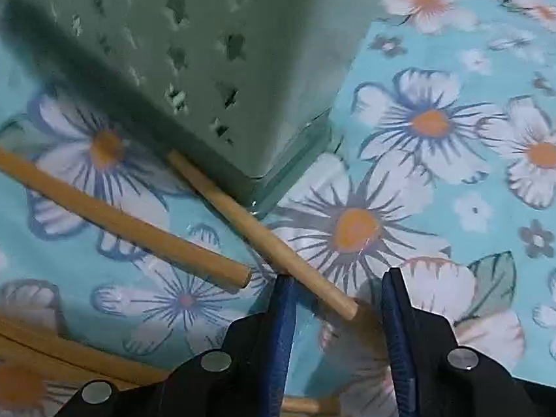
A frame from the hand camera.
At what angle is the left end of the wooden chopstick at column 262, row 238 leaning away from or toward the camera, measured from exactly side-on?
away by 11°
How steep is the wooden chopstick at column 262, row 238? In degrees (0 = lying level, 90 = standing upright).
0°
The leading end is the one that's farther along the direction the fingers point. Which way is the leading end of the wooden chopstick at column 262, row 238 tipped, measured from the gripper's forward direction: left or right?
left
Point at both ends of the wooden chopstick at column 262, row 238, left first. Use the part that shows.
column 168, row 153 and column 360, row 318
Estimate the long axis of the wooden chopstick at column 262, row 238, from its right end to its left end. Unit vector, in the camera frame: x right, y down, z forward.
[-0.75, -0.63, 0.19]
